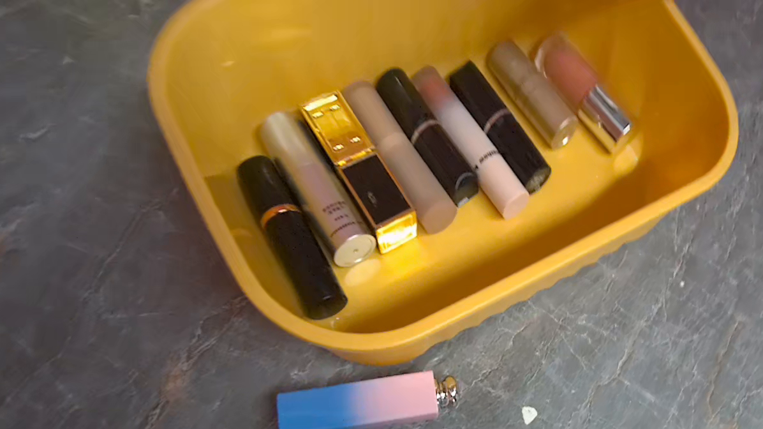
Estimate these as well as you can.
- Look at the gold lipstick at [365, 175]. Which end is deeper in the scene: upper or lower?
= Upper.
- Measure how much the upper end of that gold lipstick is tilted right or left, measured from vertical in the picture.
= Left by 30 degrees.
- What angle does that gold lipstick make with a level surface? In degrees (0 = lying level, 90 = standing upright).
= 1 degree.
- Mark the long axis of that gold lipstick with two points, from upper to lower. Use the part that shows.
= [320, 95] and [404, 243]
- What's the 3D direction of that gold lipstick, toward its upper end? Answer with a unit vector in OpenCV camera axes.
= (-0.43, -0.73, 0.53)
